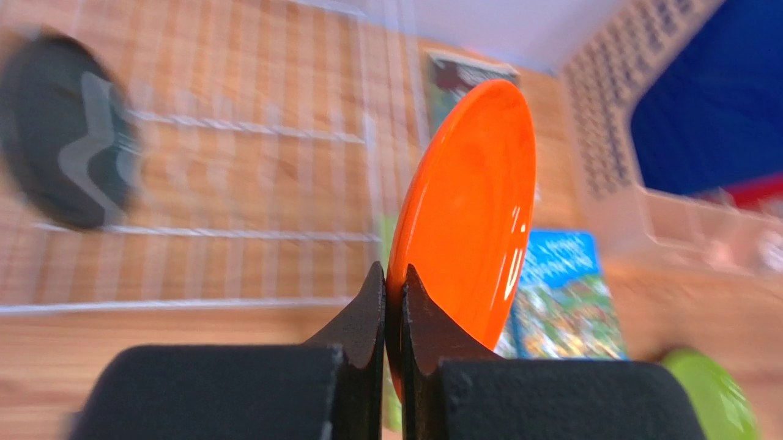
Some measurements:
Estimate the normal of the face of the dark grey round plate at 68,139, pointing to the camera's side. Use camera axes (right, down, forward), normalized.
(0.98, -0.16, -0.08)
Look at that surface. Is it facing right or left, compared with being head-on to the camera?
right
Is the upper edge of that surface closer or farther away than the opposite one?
farther away
